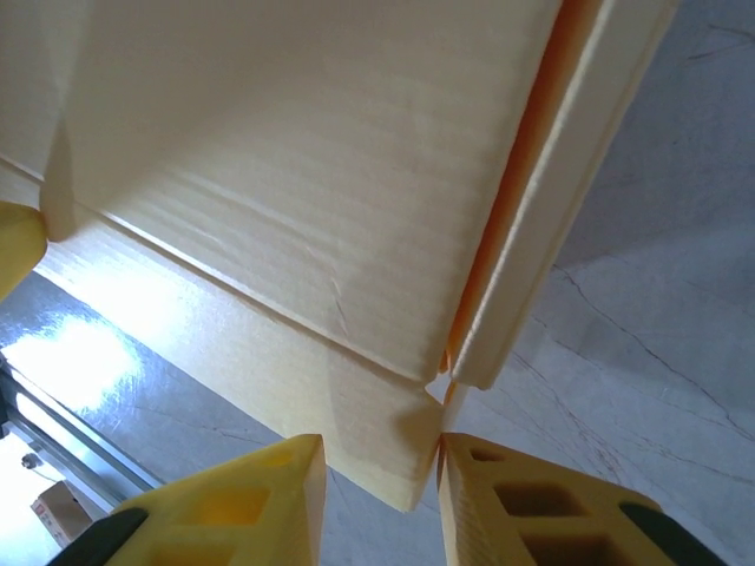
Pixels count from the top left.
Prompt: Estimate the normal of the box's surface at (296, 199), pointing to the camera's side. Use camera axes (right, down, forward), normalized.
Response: [-0.44, 0.35, -0.83]

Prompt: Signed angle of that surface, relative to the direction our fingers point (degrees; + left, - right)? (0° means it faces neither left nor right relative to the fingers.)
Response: 26

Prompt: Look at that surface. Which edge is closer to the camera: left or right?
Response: Right

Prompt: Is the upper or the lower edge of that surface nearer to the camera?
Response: Upper

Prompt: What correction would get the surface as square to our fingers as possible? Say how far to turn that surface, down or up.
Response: Turn it down by 4°

